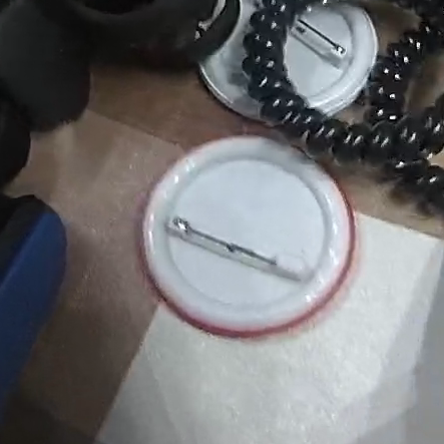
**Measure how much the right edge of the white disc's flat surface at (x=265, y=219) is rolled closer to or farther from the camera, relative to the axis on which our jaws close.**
1 deg farther.

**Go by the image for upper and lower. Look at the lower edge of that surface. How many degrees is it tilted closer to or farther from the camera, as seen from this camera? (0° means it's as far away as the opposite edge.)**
20 deg closer.

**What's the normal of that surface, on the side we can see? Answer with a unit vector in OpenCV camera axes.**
[-0.05, -0.33, -0.94]

